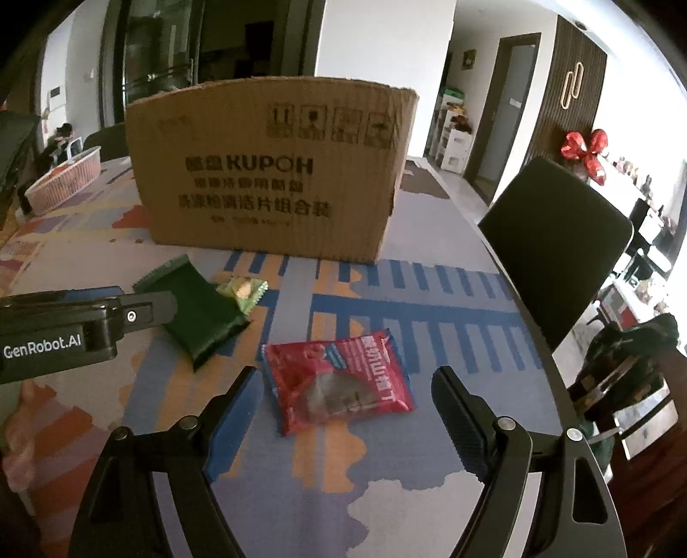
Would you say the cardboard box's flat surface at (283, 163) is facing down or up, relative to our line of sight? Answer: down
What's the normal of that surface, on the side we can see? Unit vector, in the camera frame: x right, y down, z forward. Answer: x=-0.07, y=0.71, z=-0.70
